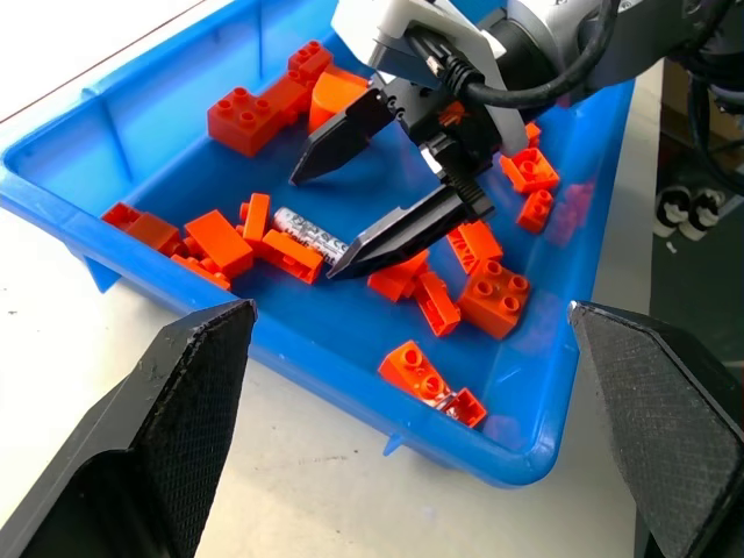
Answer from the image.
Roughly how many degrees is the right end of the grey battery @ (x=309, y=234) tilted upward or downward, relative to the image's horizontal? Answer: 31° downward
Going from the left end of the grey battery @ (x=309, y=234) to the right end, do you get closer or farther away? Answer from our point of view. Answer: closer
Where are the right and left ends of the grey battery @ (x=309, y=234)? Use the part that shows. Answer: (x=343, y=254) and (x=274, y=213)
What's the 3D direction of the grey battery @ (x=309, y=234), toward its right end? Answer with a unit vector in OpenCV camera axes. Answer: [0.85, 0.52, -0.07]
